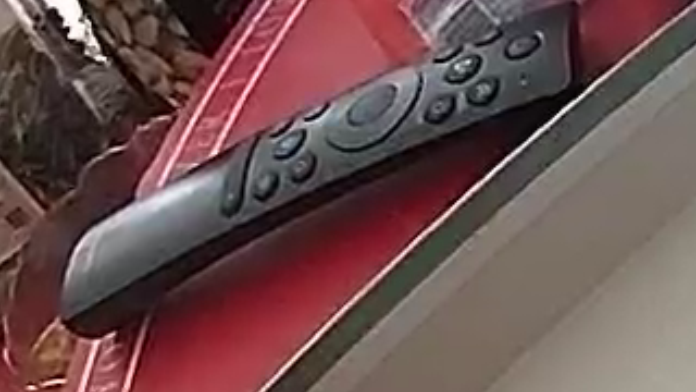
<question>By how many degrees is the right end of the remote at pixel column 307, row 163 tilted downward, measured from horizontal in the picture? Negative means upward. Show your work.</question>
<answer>Ends: right column 572, row 36; left column 54, row 306
Result: -28</answer>
